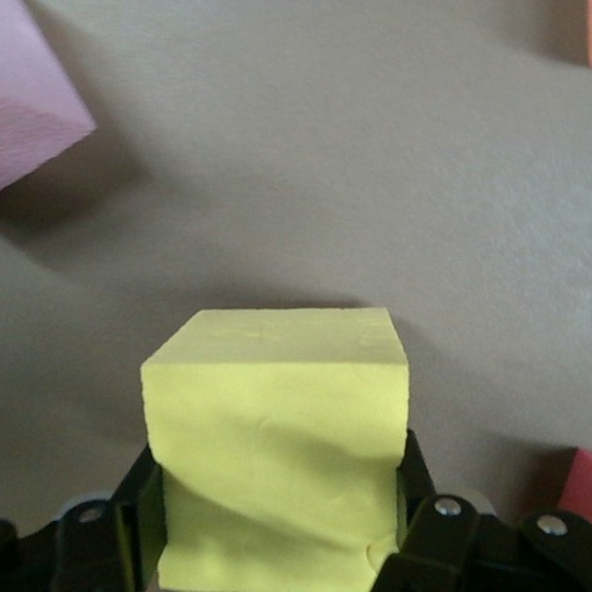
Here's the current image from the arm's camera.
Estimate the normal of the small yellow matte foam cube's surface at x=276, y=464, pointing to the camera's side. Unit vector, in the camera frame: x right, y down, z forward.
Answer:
x=-0.09, y=0.23, z=-0.97
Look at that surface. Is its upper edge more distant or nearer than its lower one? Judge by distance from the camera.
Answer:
nearer
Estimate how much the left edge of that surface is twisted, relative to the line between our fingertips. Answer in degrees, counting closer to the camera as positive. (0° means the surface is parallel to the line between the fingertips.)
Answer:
-3
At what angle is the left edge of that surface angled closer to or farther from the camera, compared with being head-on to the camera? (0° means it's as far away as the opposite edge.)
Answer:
farther by 7 degrees
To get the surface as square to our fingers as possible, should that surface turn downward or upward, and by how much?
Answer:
turn it up by 2 degrees
